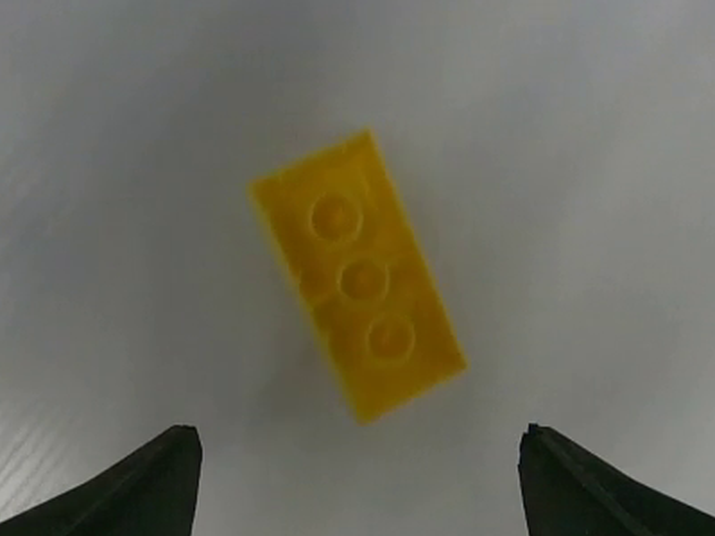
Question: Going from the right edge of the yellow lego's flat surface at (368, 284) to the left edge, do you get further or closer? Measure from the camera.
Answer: closer

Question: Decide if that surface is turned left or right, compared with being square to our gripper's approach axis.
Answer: right

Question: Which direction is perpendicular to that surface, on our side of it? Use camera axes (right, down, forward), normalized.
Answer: x=0.23, y=0.08, z=-0.97

